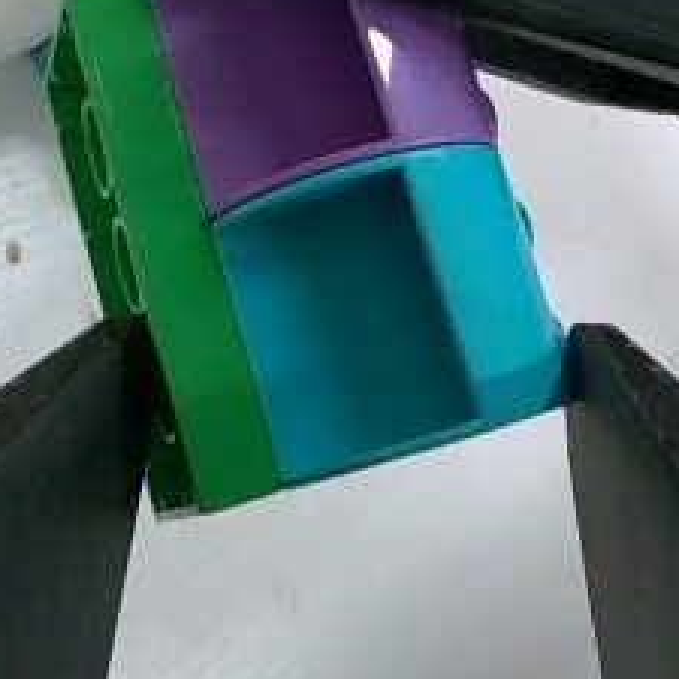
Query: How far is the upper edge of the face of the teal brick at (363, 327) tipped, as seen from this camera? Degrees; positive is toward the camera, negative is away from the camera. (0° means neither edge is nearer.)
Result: 4
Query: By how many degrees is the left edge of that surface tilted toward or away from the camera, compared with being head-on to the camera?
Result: 5 degrees away.
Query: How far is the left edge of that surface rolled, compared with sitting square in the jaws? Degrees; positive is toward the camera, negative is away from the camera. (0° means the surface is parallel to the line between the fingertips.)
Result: -2
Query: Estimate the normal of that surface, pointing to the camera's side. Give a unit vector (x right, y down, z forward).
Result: x=-0.11, y=0.08, z=-0.99
